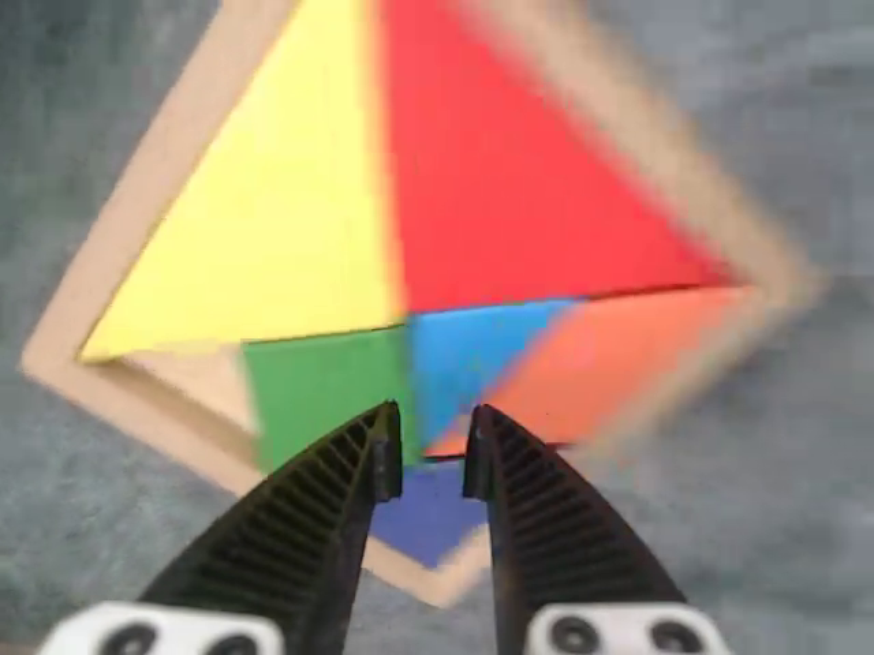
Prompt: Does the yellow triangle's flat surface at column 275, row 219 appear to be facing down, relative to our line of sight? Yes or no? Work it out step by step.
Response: Normal (right, down, forward): x=0.03, y=0.45, z=-0.89
Result: Yes

